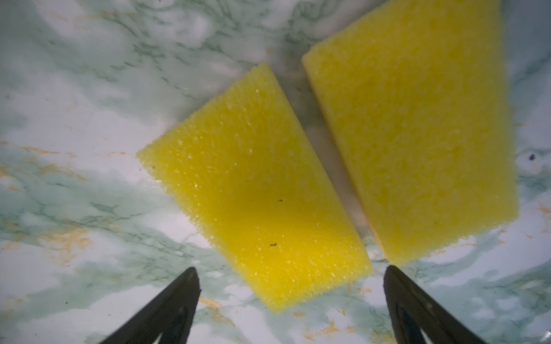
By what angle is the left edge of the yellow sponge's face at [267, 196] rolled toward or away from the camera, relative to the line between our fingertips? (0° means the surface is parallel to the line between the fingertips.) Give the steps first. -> Normal (right, down, forward): x=-0.06, y=0.37, z=-0.93
Line between the fingertips: x=1.00, y=0.00, z=-0.07
Result: 0°.
